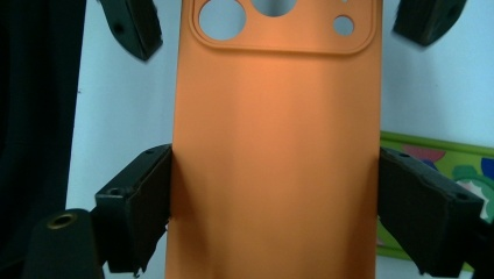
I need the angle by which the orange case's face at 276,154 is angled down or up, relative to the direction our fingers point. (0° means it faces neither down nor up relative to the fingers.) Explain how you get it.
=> Normal (right, down, forward): [-0.02, -0.02, -1.00]
Fingers: [0.00, -0.29, 0.96]
Result: up by 18 degrees
